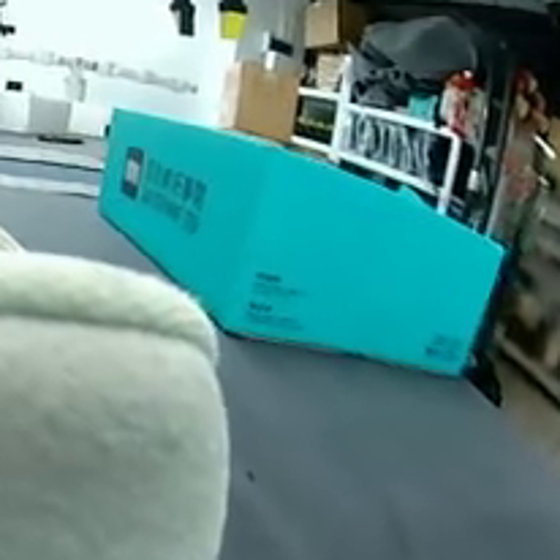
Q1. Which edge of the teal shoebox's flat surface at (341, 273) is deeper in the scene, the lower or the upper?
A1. lower

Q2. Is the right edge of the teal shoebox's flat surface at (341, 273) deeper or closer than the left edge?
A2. deeper

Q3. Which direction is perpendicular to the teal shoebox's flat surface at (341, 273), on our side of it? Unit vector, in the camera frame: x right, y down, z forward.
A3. (0.50, 0.36, -0.79)

